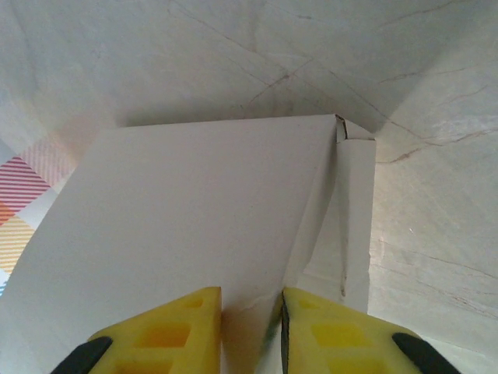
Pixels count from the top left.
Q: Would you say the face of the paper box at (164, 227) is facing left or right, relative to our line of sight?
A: Left.
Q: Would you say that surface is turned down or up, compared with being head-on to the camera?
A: Up.
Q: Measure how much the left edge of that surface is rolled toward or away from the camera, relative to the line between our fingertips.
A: Away from the camera by 30°.
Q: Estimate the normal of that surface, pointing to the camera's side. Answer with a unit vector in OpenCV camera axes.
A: [-0.50, -0.46, -0.73]
